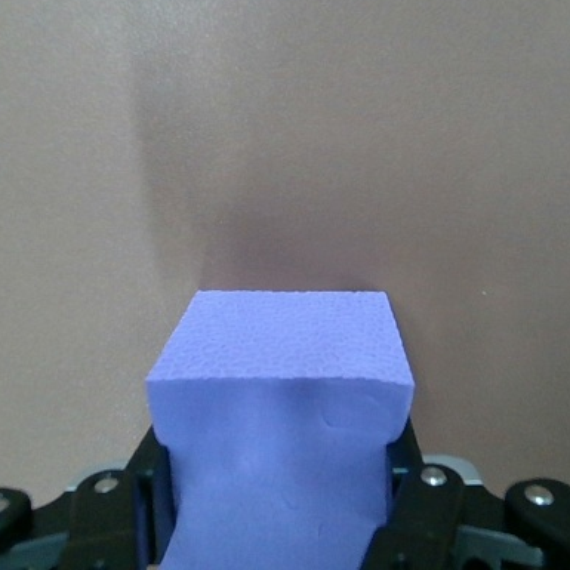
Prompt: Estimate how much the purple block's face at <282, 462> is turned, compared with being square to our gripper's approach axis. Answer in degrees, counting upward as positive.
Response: -2

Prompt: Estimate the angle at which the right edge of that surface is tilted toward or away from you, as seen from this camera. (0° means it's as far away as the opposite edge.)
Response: toward me by 3 deg

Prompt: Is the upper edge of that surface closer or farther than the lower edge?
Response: closer

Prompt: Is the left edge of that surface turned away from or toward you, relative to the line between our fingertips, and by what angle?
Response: 0 deg

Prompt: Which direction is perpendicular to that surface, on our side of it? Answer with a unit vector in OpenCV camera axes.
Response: [-0.05, 0.26, -0.96]

